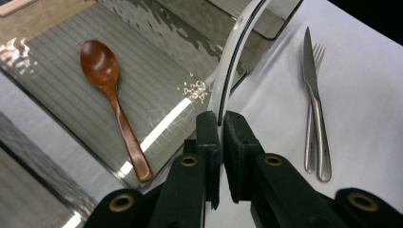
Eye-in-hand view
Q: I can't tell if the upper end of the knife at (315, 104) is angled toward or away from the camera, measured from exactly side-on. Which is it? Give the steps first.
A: Ends: upper (303, 29); lower (328, 181)
Axis, lower to upper (right, down, forward): x=0.02, y=-0.95, z=0.31
Result: Away
